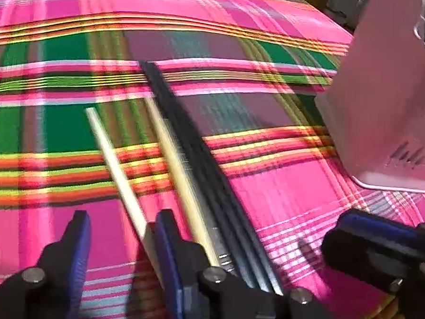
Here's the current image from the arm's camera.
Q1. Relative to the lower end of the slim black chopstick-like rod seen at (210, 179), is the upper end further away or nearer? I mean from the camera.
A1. Further away.

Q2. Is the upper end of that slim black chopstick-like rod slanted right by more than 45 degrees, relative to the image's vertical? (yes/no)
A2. No.

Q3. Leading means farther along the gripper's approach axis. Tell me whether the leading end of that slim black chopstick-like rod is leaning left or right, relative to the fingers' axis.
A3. Left.

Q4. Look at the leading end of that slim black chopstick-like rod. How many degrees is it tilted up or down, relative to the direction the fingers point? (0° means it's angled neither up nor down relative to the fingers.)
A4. Up by 36 degrees.

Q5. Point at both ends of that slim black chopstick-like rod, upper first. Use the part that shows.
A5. (142, 60) and (269, 300)

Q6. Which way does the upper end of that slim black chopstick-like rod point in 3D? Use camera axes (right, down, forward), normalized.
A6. [-0.45, -0.78, 0.44]

